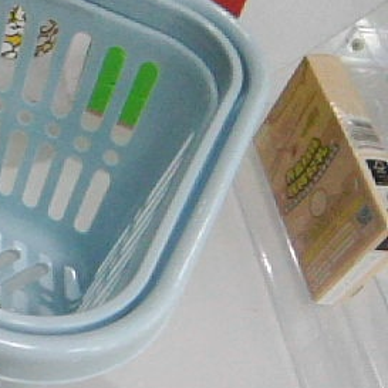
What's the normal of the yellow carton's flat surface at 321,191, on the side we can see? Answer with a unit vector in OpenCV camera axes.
(-0.90, -0.08, -0.43)

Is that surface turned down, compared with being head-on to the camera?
no

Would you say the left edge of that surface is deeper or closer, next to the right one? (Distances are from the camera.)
deeper

